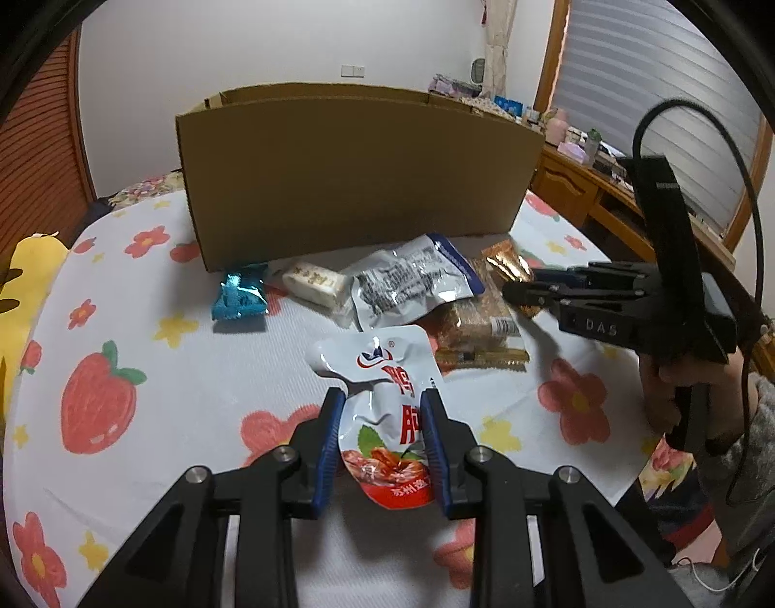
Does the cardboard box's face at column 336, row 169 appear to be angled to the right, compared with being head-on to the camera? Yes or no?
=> Yes
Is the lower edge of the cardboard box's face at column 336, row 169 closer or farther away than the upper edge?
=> Farther away
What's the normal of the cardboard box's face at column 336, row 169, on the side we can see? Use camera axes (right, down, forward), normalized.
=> (0.39, 0.71, -0.59)
